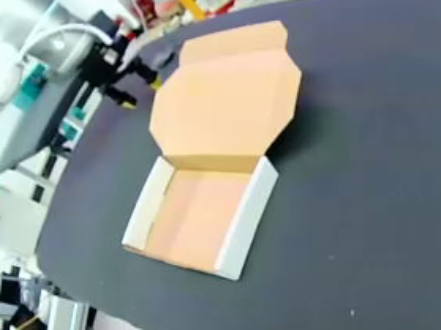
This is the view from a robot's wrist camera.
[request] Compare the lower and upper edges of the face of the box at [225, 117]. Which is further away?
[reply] Upper
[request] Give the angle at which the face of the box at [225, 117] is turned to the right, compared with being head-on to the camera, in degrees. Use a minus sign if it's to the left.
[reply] -41
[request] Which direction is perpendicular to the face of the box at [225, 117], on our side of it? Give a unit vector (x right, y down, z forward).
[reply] (-0.65, -0.10, -0.76)
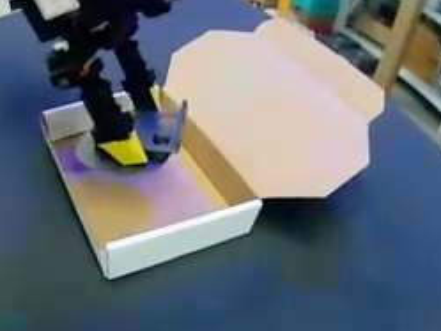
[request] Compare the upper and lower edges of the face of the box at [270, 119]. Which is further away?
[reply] Upper
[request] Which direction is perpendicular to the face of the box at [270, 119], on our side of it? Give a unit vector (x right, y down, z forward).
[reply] (-0.19, -0.55, -0.81)
